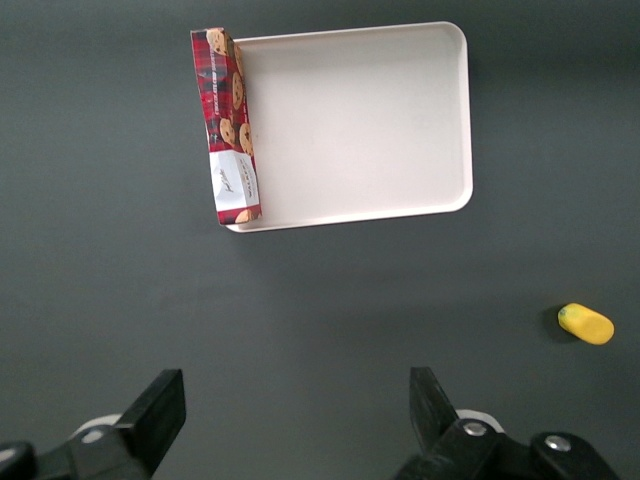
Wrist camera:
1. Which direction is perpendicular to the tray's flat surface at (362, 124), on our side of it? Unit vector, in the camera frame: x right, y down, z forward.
(0.03, 0.14, -0.99)
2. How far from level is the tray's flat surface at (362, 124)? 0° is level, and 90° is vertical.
0°
